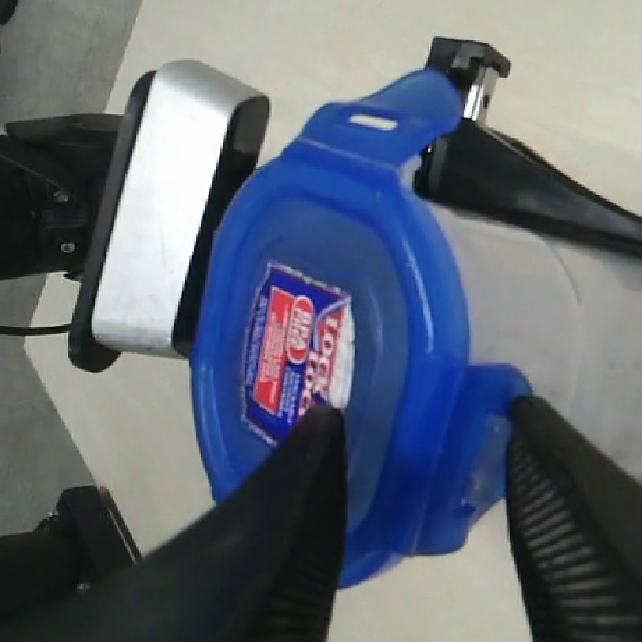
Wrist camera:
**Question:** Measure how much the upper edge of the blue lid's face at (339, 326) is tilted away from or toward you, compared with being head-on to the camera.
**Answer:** 1° away from me.

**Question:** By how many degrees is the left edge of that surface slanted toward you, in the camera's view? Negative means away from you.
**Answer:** -47

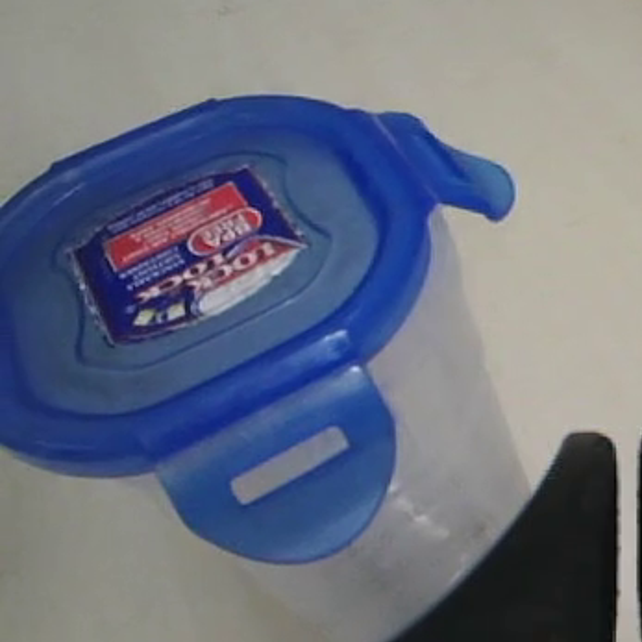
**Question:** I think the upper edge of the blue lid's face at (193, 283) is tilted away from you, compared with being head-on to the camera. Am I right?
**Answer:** Yep.

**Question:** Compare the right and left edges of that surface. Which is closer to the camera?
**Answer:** The right edge.

